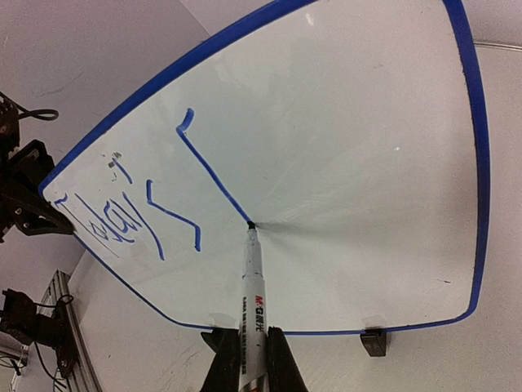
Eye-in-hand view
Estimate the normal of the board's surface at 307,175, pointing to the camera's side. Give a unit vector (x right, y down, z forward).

x=-0.27, y=0.64, z=-0.72

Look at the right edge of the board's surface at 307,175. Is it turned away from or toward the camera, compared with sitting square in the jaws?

toward the camera

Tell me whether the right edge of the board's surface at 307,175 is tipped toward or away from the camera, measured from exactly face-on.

toward the camera

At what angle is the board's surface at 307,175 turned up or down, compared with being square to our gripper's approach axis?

down by 16 degrees

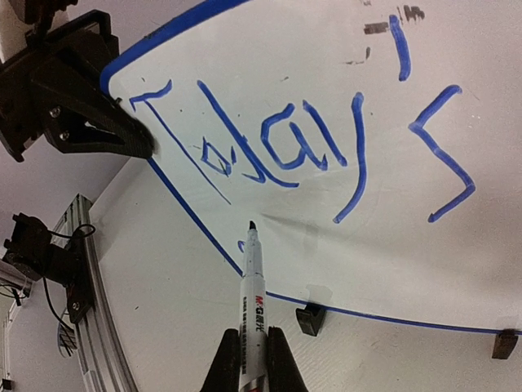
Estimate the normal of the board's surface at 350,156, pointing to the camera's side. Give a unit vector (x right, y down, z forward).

x=-0.40, y=0.72, z=-0.57

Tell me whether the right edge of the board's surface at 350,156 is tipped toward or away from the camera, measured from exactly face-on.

toward the camera

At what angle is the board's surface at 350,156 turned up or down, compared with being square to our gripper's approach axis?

down by 26 degrees

